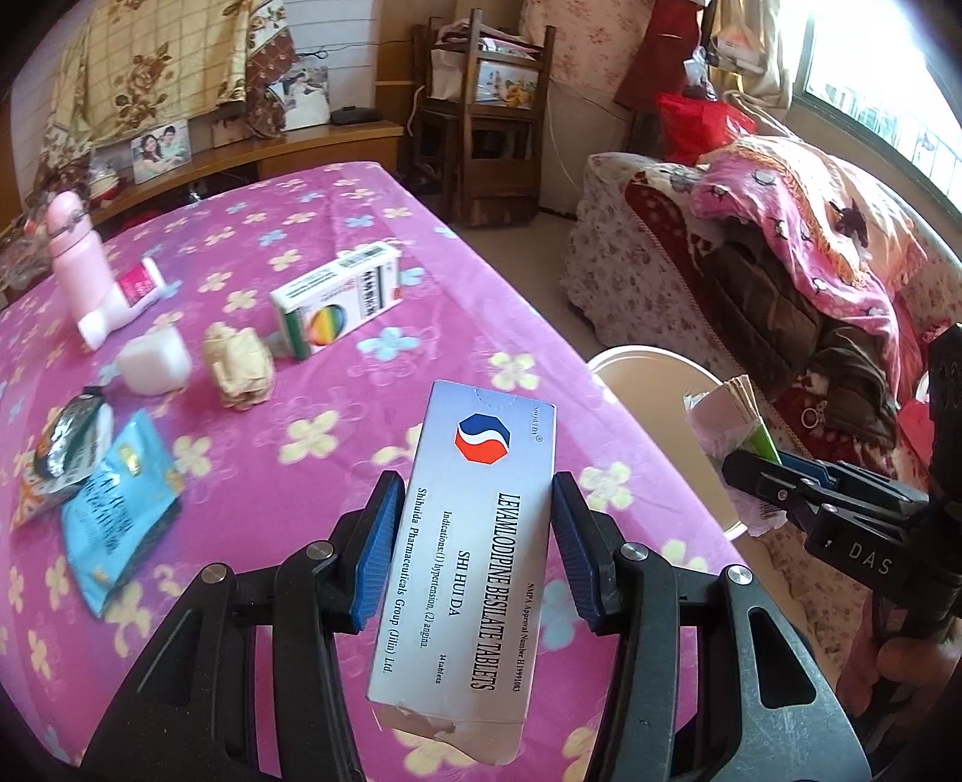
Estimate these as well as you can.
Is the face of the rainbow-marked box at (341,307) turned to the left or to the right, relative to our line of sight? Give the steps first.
Normal (right, down, forward): x=0.77, y=0.53, z=-0.34
Result: Right.
